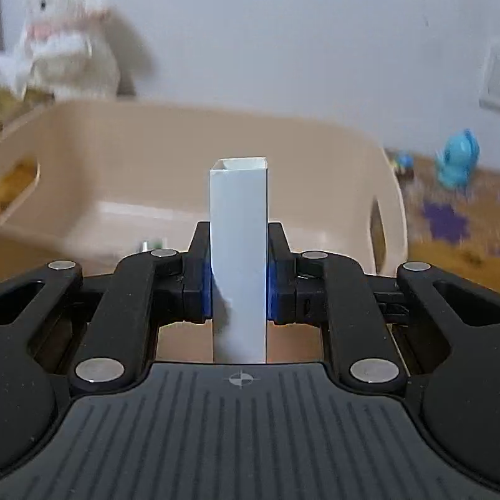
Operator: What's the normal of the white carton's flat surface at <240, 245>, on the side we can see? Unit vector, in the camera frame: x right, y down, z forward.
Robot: [0.09, 0.11, -0.99]
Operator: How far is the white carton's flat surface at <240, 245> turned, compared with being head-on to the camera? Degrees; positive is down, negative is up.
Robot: 6
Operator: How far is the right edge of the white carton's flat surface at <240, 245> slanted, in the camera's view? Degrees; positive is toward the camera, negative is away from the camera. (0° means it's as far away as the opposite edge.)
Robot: -4
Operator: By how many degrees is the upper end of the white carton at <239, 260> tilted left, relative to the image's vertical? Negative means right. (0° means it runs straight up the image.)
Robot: -1
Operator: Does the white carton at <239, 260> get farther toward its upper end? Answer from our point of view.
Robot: No.
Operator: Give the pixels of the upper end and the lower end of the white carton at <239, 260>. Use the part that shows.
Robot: <240, 157> and <238, 363>
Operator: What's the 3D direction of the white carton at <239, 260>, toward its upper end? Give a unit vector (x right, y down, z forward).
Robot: [0.01, -0.99, -0.12]
